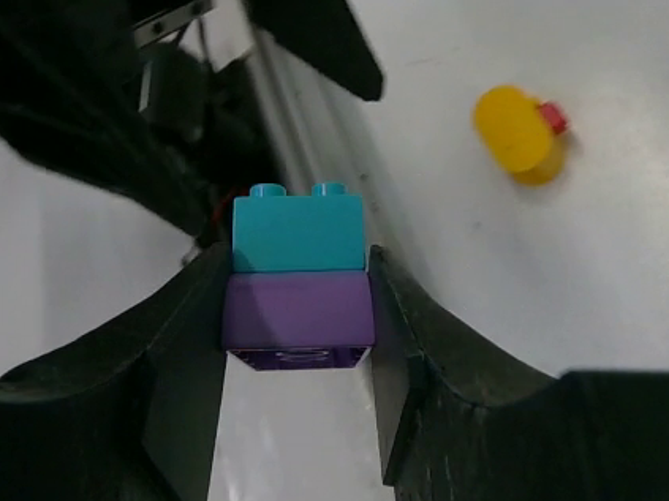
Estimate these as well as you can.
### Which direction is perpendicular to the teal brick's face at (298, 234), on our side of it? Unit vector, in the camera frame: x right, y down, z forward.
[0.01, -0.35, -0.94]

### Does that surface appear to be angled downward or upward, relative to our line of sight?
Up

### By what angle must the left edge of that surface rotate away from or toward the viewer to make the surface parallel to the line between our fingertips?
0°

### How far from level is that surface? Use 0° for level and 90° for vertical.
34°

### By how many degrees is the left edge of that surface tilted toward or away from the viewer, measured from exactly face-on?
3° away

